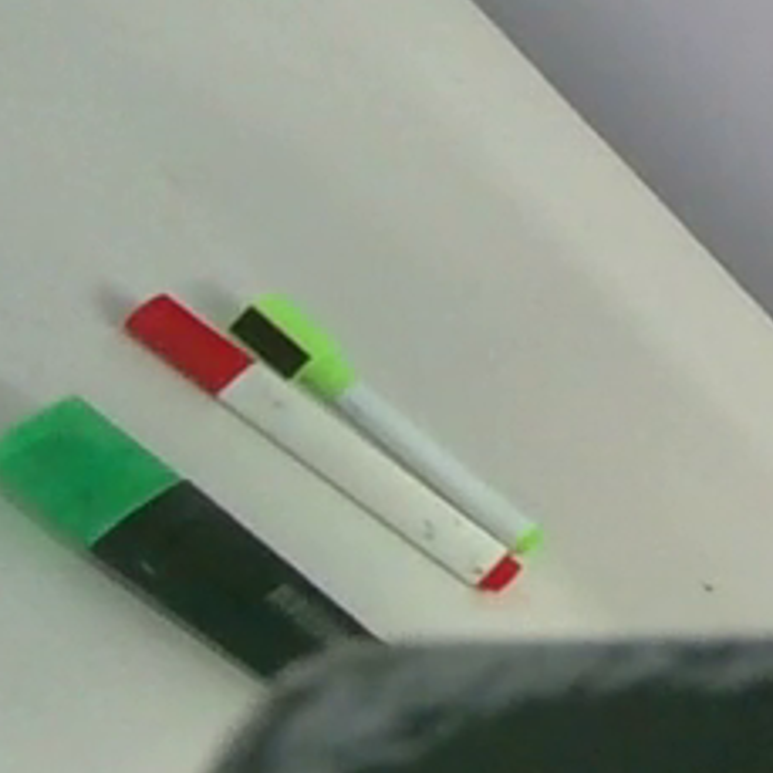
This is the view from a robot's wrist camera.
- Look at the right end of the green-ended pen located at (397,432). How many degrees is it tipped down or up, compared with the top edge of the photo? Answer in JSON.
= {"direction": "down", "degrees": 40}
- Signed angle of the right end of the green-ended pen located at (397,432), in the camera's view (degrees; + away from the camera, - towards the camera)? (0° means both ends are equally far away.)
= -6
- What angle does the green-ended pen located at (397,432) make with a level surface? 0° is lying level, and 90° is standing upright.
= 1 degree
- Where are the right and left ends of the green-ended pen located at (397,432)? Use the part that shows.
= (535,547) and (248,309)
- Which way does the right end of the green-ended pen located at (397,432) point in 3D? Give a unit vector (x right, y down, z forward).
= (0.70, 0.70, -0.12)
